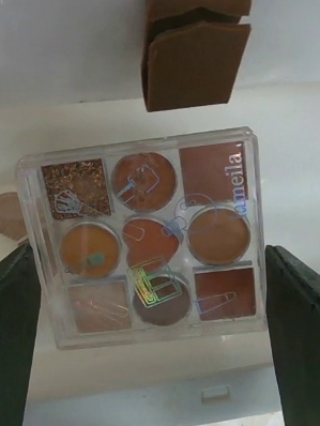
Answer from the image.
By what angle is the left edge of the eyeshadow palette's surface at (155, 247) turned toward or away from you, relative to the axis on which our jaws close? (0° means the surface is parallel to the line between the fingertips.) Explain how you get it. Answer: Normal (right, down, forward): (0.05, 0.22, -0.97)
Line between the fingertips: (1.00, 0.00, 0.01)
Result: 2° toward
